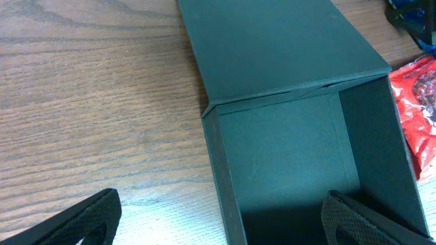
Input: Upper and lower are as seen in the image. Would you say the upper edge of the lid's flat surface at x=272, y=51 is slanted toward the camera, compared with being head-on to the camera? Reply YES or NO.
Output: NO
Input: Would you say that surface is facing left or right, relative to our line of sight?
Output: Right
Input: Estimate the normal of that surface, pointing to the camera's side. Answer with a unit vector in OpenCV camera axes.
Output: (0.08, -0.53, -0.85)
